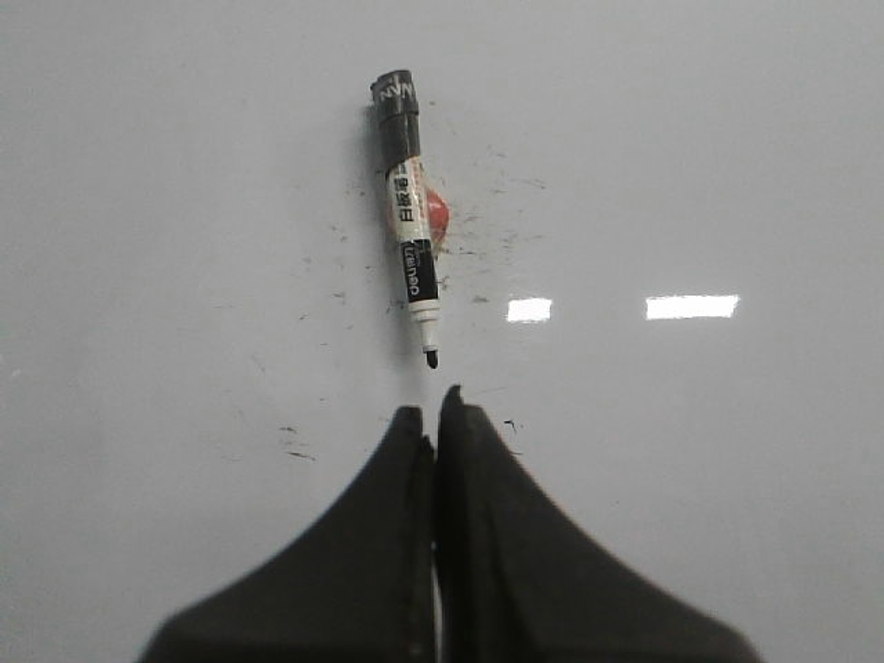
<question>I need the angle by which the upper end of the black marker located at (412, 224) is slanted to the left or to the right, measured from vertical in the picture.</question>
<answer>8° left</answer>
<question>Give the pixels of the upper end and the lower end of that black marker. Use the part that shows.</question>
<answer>(390, 71) and (432, 368)</answer>
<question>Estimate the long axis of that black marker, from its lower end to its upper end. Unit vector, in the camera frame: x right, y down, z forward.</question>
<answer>x=-0.14, y=-0.99, z=0.04</answer>
